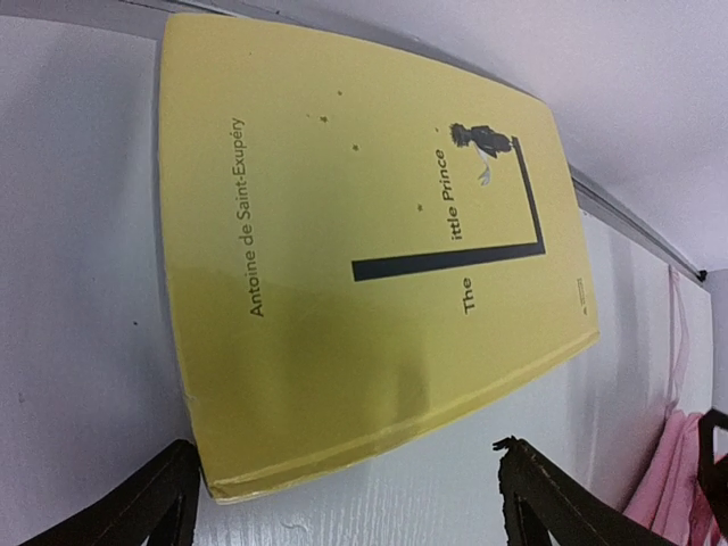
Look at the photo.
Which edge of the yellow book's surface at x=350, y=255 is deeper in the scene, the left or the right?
The right edge
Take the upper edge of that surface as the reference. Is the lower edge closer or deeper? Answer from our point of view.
Closer
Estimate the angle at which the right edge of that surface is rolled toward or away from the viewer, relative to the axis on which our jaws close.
30 deg away from the viewer
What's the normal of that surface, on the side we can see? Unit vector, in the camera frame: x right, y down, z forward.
(0.52, -0.14, -0.84)
